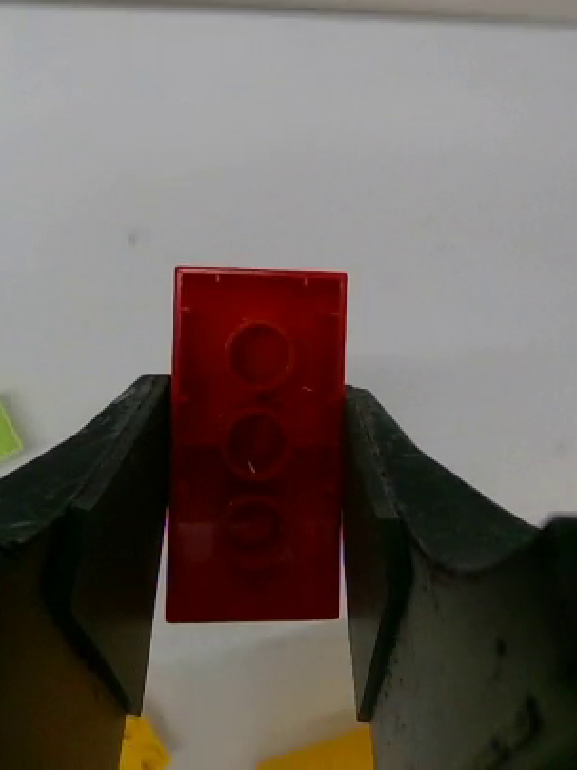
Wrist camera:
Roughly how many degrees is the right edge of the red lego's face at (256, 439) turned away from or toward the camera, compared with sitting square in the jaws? Away by 7 degrees.
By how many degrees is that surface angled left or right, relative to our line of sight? Right by 5 degrees.
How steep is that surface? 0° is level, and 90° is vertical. 15 degrees.
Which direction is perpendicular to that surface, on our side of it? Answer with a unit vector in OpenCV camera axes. x=0.13, y=-0.01, z=-0.99
